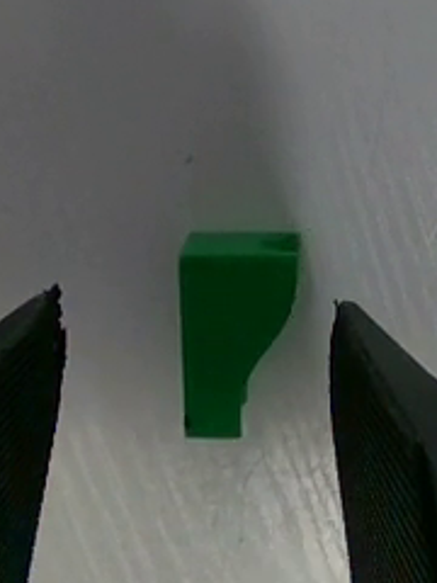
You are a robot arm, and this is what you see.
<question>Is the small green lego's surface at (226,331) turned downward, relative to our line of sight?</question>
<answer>Yes.</answer>
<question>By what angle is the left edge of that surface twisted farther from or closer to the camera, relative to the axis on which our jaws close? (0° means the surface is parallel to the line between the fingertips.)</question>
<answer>4° farther.</answer>
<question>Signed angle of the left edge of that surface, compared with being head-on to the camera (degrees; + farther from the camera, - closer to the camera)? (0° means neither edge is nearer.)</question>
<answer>5</answer>
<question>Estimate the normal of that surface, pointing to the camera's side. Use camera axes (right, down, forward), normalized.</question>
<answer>[-0.08, 0.31, -0.95]</answer>
